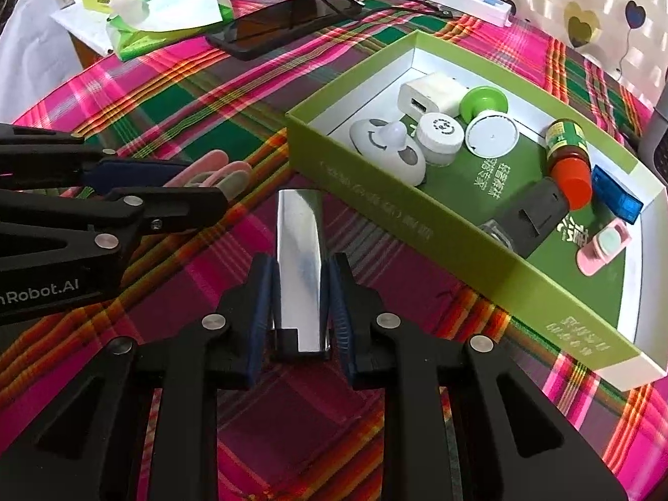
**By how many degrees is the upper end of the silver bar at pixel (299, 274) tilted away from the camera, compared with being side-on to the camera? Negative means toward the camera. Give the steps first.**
Ends: upper (297, 189); lower (301, 358)
Axis, lower to upper (right, down, forward): x=-0.08, y=-0.90, z=0.43
Result: 23

